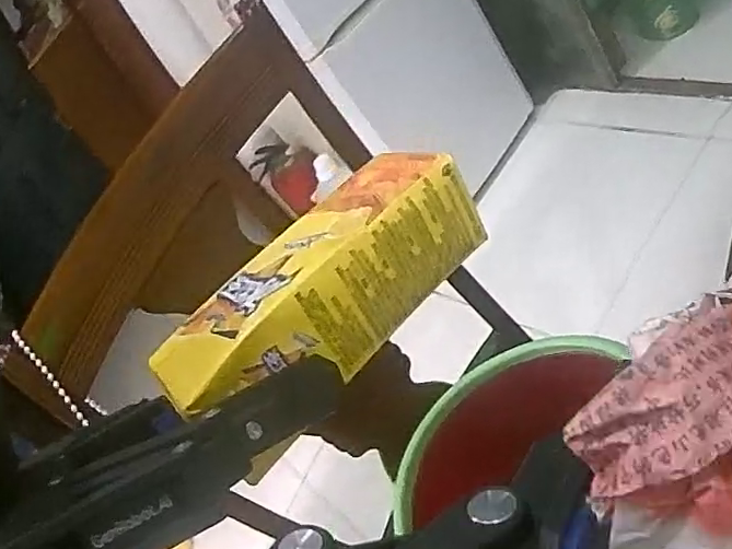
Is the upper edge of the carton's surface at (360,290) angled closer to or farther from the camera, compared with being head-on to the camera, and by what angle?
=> closer by 7°
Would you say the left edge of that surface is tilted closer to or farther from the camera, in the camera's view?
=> closer
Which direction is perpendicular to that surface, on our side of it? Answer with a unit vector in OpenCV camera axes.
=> [0.44, 0.09, -0.89]
